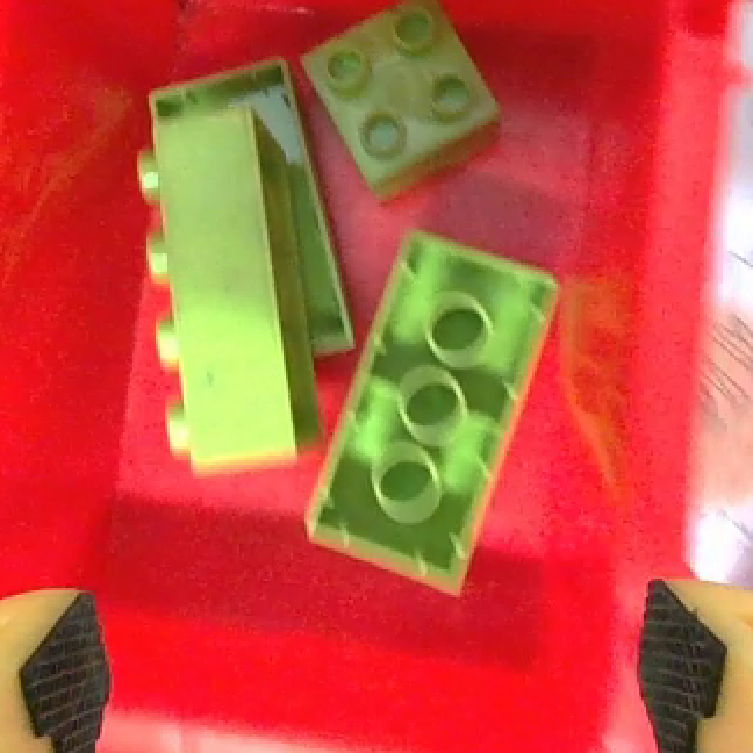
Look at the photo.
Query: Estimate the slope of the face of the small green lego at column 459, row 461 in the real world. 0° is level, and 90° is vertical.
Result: 6 degrees.
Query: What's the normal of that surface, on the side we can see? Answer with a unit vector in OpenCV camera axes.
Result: [-0.16, -0.02, -0.99]
